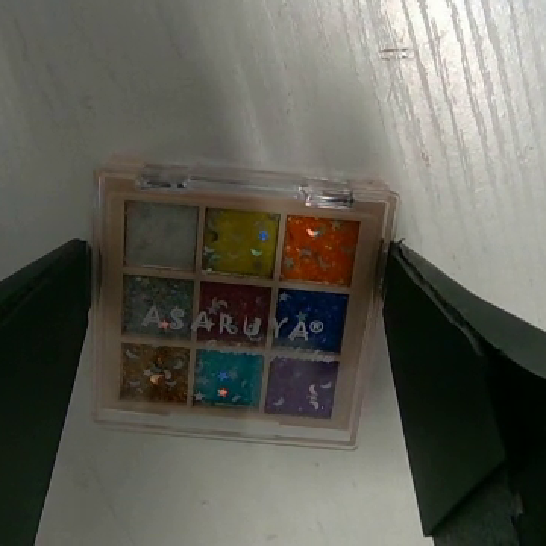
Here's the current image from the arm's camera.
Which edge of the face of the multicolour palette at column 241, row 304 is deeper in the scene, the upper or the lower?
Lower.

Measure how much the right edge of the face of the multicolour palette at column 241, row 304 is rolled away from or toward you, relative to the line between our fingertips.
0 degrees.

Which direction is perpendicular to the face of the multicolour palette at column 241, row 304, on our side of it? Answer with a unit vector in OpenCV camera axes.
x=0.02, y=0.40, z=-0.92

